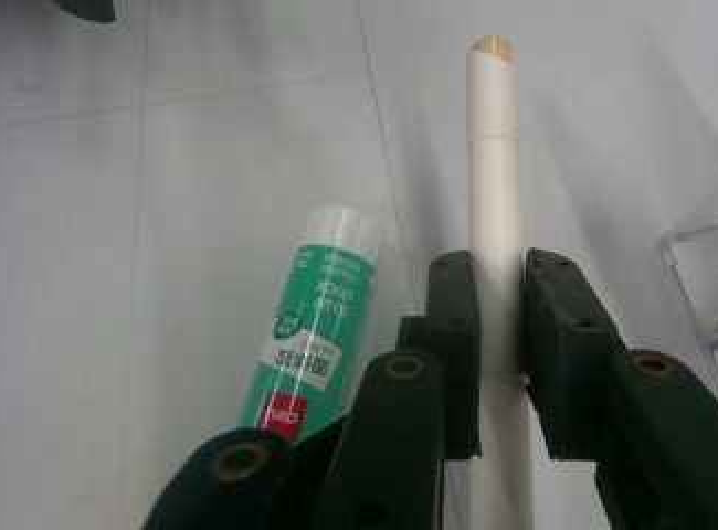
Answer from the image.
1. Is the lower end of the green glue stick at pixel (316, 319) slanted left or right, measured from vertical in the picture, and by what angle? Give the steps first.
Ends: lower (283, 439); upper (347, 208)
Result: Left by 16°.
